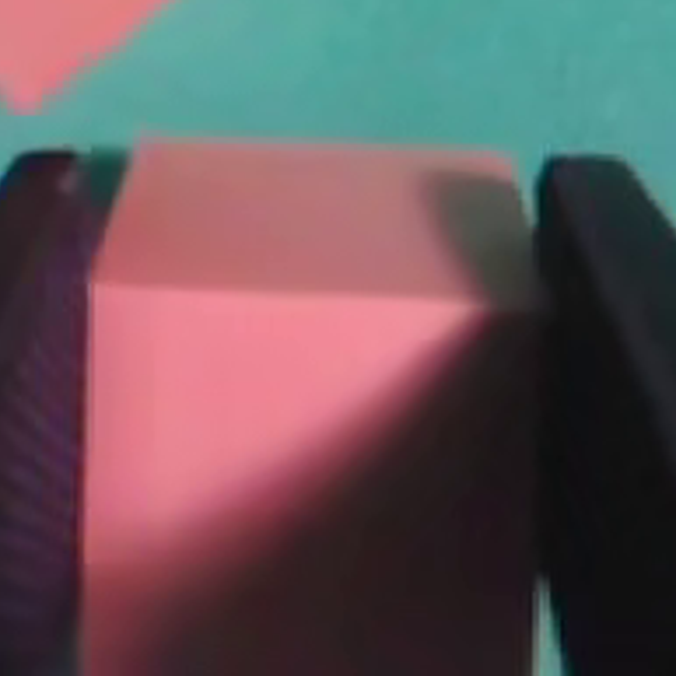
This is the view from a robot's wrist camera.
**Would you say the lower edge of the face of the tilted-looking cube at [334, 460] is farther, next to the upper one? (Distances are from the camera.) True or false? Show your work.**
Normal (right, down, forward): [-0.01, 0.38, -0.92]
Result: True

